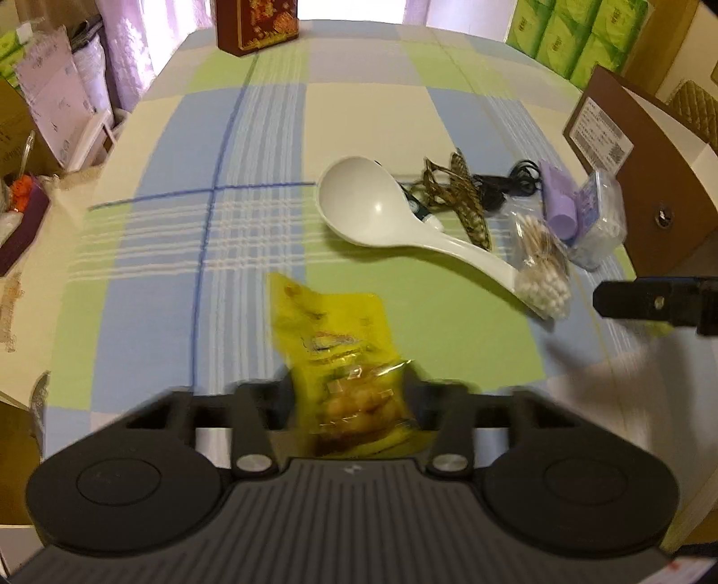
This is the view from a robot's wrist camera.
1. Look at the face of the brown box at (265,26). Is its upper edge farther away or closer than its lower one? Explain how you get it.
Normal (right, down, forward): x=0.71, y=0.67, z=-0.19
Result: Closer.
